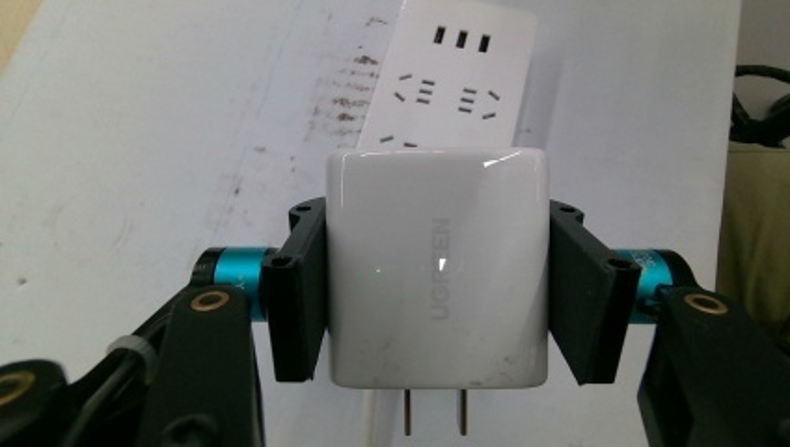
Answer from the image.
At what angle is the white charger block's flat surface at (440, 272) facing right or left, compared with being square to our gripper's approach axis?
0°
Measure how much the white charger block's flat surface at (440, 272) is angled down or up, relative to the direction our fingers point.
up by 16°
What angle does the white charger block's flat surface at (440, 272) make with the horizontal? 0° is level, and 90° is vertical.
16°
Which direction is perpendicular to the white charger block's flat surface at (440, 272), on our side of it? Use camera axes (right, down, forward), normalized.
(0.01, 0.02, -1.00)
